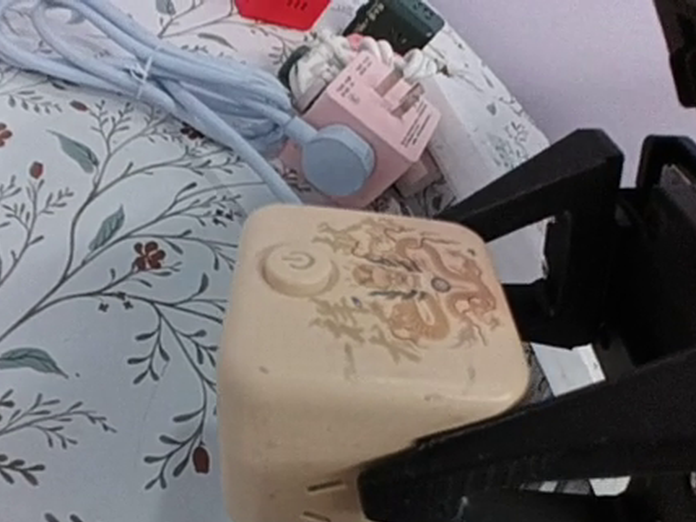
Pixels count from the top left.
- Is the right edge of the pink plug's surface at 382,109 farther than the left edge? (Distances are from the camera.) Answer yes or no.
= Yes.
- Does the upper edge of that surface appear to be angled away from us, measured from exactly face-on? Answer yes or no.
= Yes.
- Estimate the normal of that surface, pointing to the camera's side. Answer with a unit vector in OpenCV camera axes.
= x=0.53, y=-0.41, z=-0.74
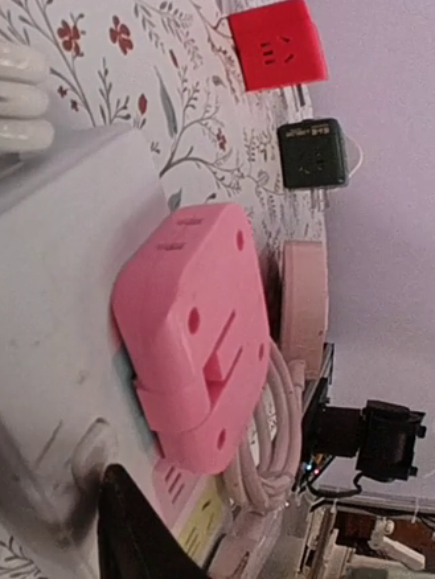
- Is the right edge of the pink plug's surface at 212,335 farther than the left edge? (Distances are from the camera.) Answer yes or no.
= Yes.
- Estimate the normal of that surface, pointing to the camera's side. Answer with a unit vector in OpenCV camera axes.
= x=0.92, y=0.02, z=-0.40
